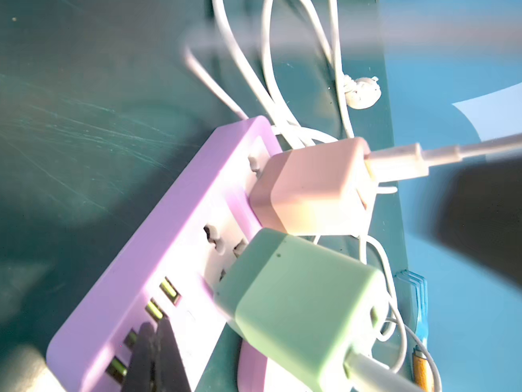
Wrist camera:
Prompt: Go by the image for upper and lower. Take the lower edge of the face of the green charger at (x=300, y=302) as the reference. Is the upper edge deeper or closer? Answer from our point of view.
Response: deeper

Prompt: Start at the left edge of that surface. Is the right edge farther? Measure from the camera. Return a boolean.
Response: false

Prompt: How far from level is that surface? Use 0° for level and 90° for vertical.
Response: 82°

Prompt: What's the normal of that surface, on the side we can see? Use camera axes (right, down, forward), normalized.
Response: (-0.25, -0.70, -0.67)

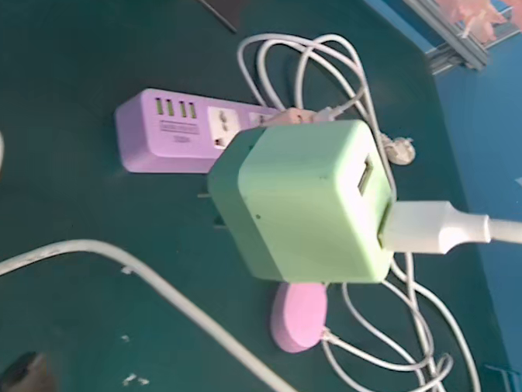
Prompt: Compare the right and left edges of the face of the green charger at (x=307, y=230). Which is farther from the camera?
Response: left

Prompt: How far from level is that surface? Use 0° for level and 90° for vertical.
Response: 90°

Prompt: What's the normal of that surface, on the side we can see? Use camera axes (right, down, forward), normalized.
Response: (-0.33, 0.69, -0.65)

